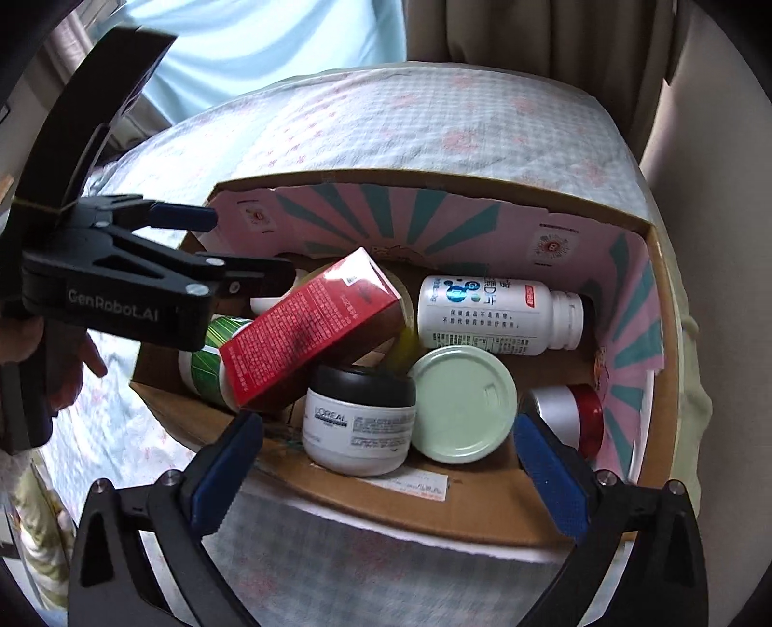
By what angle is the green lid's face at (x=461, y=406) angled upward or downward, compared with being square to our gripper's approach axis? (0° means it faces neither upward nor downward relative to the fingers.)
35 deg upward.

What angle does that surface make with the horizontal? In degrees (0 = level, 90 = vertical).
3 deg.

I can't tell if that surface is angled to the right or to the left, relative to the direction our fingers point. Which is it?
To the left.

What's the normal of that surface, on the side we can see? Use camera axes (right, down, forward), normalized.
(-0.24, -0.38, -0.89)

